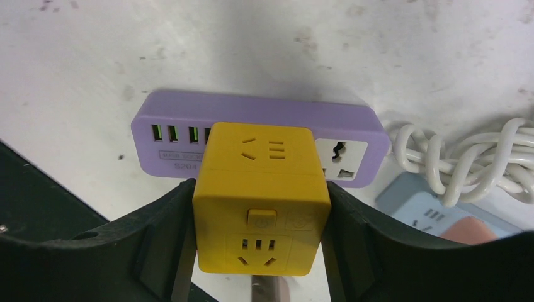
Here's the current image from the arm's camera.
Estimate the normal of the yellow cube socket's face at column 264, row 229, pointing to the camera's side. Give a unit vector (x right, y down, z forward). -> (0.04, 0.52, -0.86)
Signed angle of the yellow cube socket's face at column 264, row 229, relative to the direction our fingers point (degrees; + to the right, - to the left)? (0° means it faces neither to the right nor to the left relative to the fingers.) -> 2
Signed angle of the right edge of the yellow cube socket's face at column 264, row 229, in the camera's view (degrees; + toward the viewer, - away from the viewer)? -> -2
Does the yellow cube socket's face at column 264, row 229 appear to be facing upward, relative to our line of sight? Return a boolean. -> false
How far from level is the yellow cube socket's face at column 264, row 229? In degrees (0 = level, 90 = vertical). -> 2 degrees
